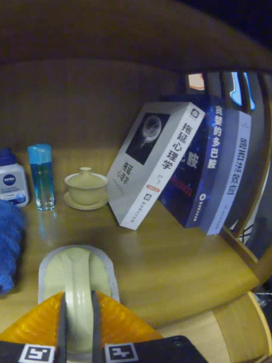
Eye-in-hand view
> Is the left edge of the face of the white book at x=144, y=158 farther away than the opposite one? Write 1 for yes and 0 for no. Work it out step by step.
Normal (right, down, forward): (-0.81, -0.33, -0.48)
Result: 1
